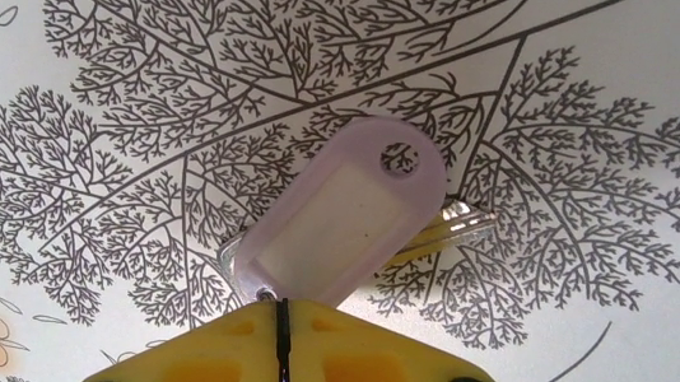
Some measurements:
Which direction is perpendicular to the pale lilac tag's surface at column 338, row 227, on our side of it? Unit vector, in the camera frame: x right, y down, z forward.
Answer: [-0.15, 0.42, -0.90]
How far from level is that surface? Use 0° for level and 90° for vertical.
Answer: 4°
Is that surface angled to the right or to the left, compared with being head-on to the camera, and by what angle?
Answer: 10° left
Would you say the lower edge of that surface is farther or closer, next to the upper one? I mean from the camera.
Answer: Farther
